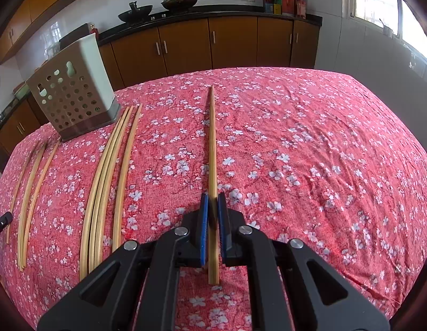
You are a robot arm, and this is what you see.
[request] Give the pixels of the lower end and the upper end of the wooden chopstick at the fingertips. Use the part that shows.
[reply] (213,285) and (212,84)
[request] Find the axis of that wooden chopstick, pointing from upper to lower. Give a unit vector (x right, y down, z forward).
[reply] [0.01, 0.78, -0.62]
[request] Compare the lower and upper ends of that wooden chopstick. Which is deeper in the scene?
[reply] upper
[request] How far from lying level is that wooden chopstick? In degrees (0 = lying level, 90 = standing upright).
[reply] 1°
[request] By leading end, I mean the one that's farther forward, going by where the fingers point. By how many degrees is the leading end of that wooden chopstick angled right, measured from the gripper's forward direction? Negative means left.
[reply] 0
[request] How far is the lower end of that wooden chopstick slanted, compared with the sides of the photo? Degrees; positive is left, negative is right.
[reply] 0
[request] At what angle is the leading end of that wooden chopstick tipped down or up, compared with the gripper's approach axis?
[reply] 34° up
